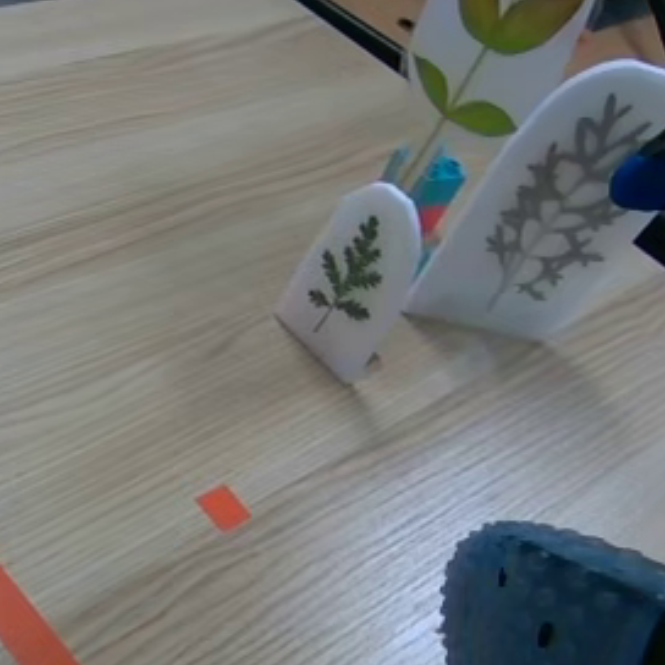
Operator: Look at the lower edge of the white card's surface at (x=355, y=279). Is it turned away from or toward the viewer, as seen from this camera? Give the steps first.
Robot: Normal (right, down, forward): x=-0.59, y=0.30, z=-0.75
Result: Away.
